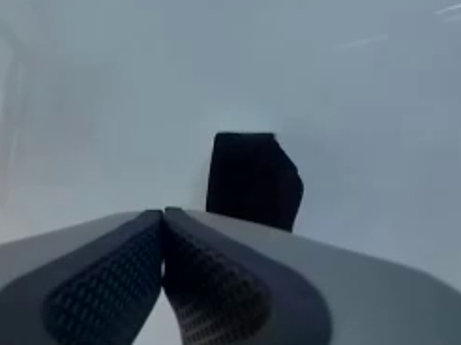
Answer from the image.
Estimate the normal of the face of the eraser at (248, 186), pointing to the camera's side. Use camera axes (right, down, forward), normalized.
x=-0.20, y=0.00, z=-0.98
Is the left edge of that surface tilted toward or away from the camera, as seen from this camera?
Away
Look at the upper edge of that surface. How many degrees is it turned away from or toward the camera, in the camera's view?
3° toward
